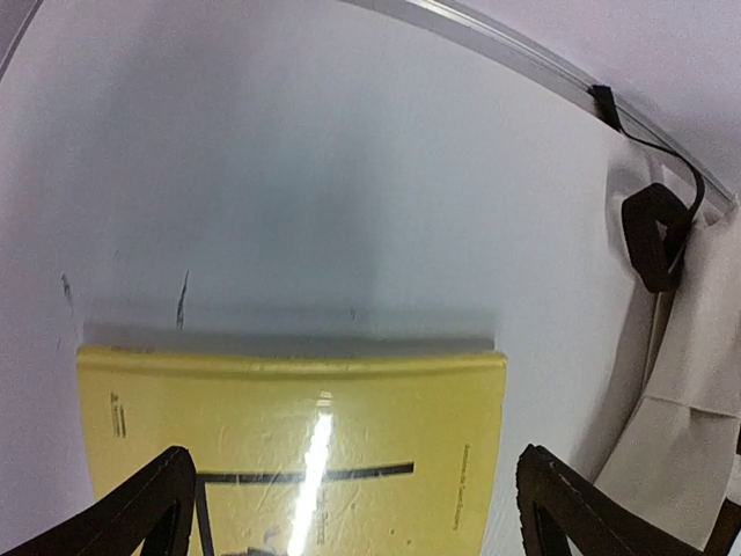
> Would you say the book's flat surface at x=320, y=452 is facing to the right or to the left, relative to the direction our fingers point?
To the right
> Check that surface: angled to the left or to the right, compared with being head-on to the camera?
To the right
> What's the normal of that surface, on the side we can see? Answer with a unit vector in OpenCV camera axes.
x=0.28, y=0.00, z=-0.96
